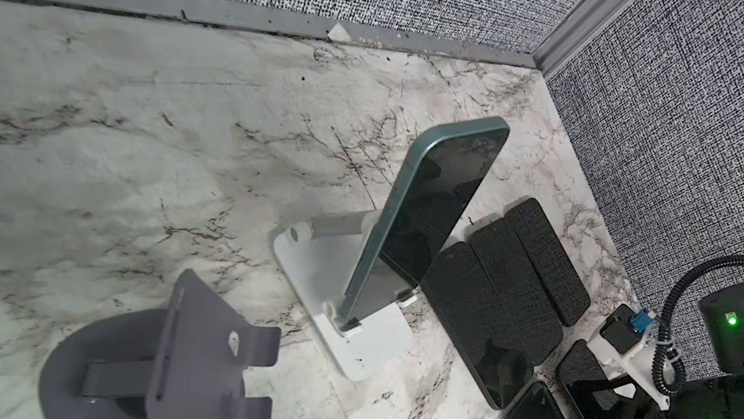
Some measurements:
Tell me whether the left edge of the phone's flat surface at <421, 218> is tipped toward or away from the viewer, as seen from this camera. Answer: Toward.
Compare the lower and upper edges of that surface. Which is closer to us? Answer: Upper.
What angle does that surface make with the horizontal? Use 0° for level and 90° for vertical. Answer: 73 deg.
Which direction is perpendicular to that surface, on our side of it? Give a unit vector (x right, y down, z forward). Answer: [0.58, 0.69, -0.44]
